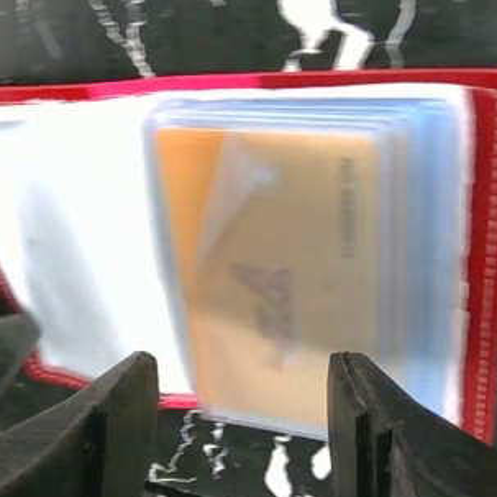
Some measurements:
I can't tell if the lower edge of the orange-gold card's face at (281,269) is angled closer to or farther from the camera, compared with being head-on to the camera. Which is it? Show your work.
Normal (right, down, forward): (-0.35, 0.48, -0.80)
Result: farther
